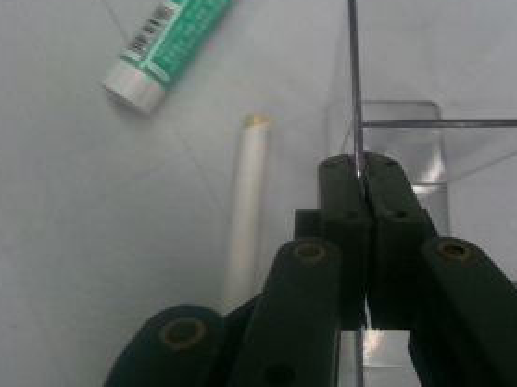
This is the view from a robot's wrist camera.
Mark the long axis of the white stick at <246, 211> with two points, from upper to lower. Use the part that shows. <256, 113> and <236, 314>
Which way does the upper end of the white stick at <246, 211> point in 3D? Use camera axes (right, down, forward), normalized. [0.09, -0.99, 0.10]
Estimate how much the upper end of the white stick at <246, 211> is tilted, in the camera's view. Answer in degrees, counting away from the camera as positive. 4
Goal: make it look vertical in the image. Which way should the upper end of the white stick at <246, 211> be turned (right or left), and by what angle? turn it 6 degrees left
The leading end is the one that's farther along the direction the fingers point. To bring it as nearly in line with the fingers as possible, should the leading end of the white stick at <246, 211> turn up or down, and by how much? turn it 61 degrees down
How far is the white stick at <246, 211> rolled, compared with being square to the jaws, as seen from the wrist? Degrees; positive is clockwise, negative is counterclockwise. 4
